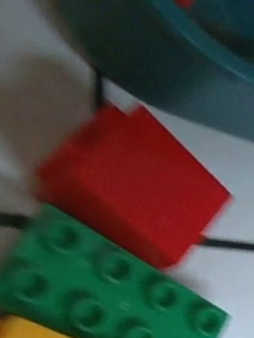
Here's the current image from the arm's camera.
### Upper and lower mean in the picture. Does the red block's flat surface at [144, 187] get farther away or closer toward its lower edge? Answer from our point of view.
Closer

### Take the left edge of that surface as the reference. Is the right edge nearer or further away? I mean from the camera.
Further away

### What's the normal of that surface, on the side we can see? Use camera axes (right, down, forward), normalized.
x=0.34, y=-0.26, z=-0.90

